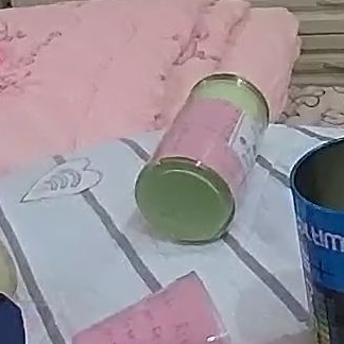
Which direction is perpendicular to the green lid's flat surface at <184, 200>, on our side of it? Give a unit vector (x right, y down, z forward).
[-0.31, 0.46, -0.83]
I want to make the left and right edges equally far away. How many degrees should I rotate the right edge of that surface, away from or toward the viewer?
Turn it 20° away from the viewer
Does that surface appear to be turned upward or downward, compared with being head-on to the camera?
Downward
